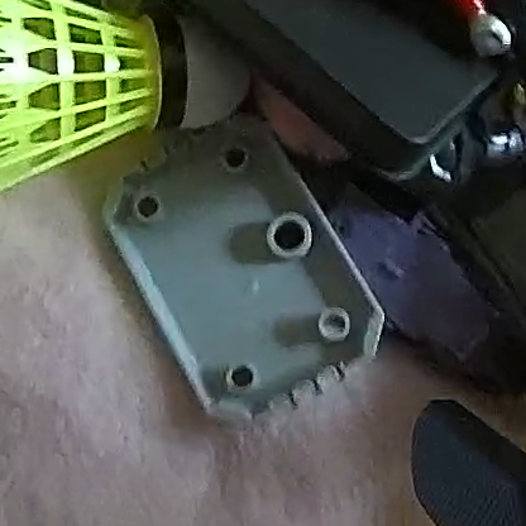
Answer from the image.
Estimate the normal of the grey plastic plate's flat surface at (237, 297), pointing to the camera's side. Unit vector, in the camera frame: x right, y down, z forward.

[-0.07, -0.14, -0.99]

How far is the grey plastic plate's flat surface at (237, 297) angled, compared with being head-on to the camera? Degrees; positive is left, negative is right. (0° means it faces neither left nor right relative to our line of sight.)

5

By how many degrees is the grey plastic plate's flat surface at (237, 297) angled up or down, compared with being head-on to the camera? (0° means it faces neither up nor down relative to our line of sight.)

Up by 6 deg

